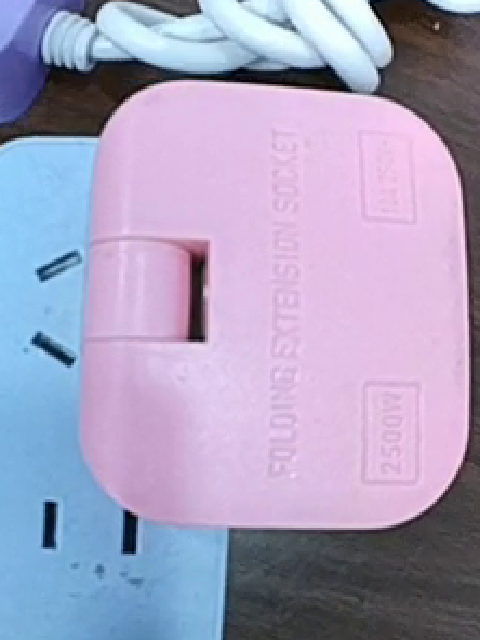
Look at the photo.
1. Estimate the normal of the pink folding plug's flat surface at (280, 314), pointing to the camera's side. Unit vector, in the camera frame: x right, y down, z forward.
(0.12, -0.16, -0.98)
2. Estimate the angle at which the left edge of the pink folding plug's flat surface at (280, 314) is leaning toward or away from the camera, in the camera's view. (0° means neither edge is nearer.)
10 degrees toward
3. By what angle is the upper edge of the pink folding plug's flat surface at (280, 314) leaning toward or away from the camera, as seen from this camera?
9 degrees away
